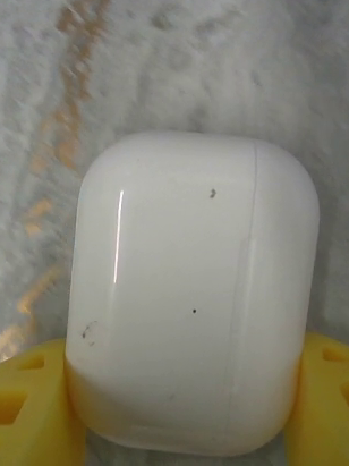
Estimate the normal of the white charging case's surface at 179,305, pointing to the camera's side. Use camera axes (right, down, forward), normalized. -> [-0.07, 0.12, -0.99]
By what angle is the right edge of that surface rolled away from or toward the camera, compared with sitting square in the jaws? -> 3° toward the camera.
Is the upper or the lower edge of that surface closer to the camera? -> The upper edge.
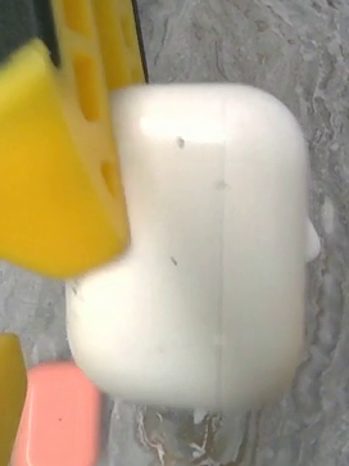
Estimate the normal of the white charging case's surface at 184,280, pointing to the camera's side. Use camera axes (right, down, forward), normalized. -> [-0.09, 0.28, -0.96]
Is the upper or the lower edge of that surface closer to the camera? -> The upper edge.
